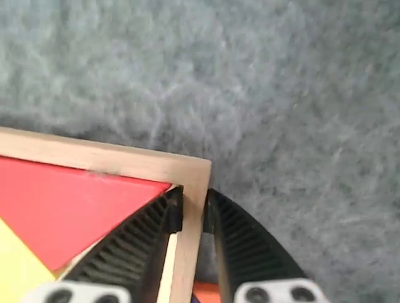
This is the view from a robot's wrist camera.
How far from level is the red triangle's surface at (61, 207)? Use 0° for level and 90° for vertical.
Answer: 4°
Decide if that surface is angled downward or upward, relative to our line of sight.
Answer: Down
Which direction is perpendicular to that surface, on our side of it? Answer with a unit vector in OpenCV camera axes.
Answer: x=-0.05, y=0.27, z=-0.96
